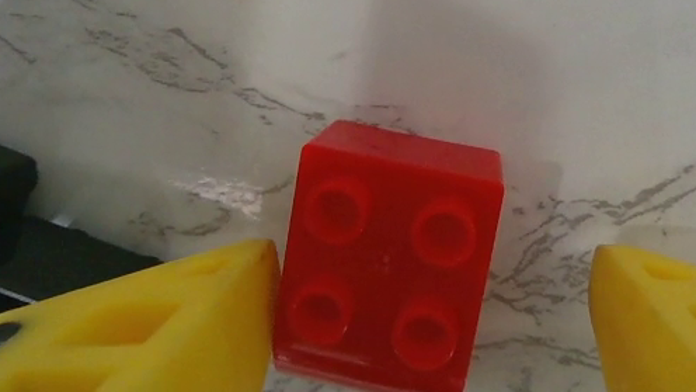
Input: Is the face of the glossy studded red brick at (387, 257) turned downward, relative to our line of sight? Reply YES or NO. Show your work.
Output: Normal (right, down, forward): [-0.23, 0.35, -0.91]
Result: YES
